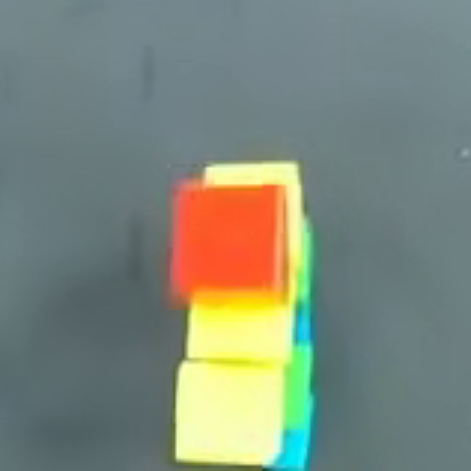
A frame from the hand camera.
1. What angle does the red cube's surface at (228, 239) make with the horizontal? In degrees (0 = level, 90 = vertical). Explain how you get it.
Normal (right, down, forward): x=-0.14, y=-0.29, z=-0.95
Up: x=-0.14, y=-0.25, z=-0.96
Result: 3 degrees
